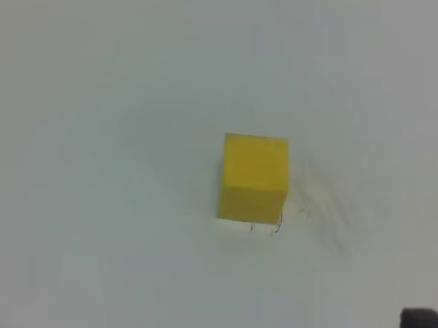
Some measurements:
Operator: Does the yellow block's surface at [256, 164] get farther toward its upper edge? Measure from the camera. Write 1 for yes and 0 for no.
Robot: 1
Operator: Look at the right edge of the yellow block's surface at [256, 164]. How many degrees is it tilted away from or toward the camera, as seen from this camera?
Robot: 7° away
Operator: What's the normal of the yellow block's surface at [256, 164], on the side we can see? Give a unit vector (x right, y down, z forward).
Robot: [0.05, -0.46, -0.89]
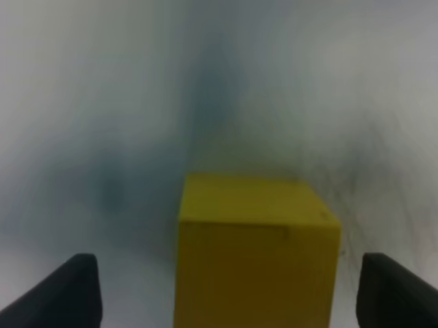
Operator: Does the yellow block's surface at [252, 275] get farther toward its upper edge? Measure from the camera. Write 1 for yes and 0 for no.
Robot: 0
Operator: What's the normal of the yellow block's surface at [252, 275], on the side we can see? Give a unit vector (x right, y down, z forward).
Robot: [0.05, 0.19, -0.98]
